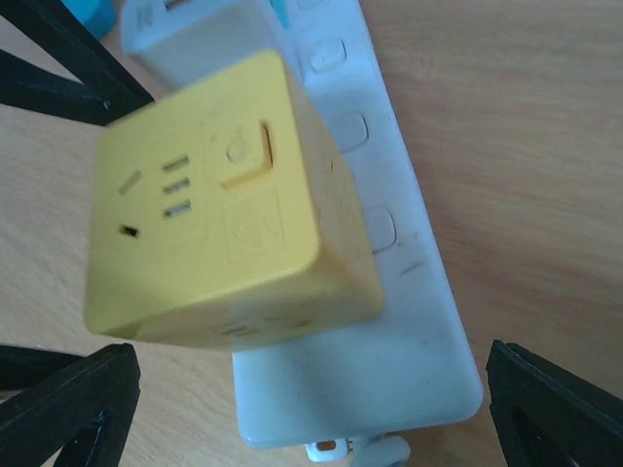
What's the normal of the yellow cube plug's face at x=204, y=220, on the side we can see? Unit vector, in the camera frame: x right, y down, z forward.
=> [-0.37, -0.30, -0.88]
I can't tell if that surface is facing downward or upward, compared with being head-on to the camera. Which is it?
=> upward
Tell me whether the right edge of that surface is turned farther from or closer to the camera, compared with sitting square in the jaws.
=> closer to the camera
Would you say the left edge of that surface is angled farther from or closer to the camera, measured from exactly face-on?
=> farther from the camera
